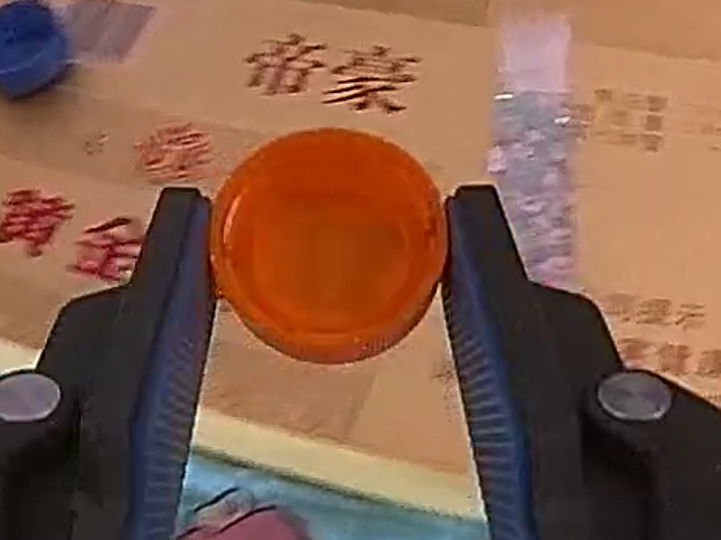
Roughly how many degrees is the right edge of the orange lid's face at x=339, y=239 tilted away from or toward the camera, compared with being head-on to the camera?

3° toward

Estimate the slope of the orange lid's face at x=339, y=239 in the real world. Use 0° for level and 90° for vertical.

16°

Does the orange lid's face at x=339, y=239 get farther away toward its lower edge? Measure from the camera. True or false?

false

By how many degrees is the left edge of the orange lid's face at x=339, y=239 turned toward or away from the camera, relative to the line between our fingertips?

4° away

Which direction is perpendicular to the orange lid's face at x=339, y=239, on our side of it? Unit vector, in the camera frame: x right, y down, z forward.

x=-0.03, y=-0.26, z=-0.96

